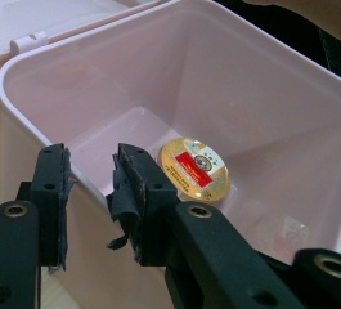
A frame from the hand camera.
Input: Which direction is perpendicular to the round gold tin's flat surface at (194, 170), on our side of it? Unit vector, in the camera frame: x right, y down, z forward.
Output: (0.47, -0.55, -0.69)
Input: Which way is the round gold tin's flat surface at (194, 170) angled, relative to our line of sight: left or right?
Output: Right
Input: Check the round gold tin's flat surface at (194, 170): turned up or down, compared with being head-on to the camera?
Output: Up
